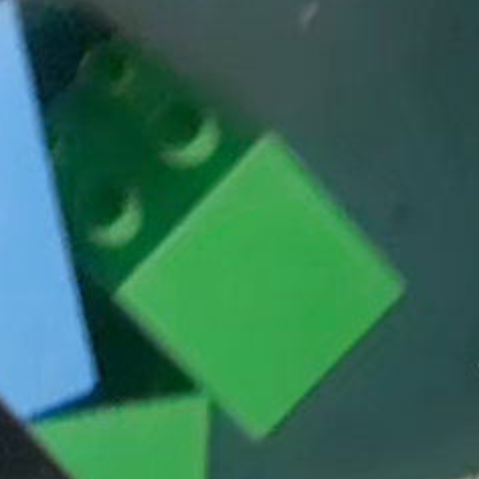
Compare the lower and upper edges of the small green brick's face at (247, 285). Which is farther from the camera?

the lower edge

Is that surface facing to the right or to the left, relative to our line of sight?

to the right

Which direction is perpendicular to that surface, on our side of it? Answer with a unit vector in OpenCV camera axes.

(0.58, 0.50, -0.64)

